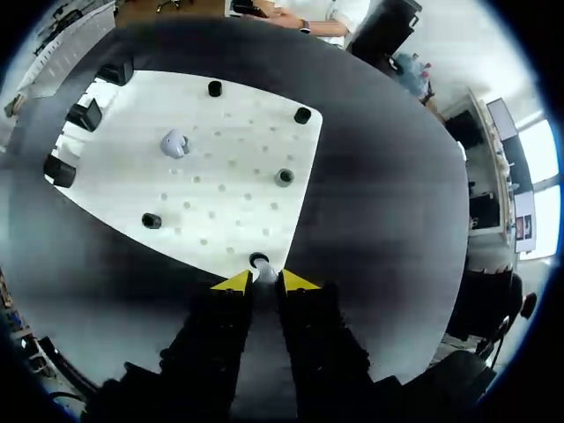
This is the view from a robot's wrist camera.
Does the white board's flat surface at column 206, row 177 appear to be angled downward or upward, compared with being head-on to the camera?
Up
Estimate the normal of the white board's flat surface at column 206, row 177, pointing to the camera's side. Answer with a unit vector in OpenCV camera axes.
(0.24, -0.12, -0.96)
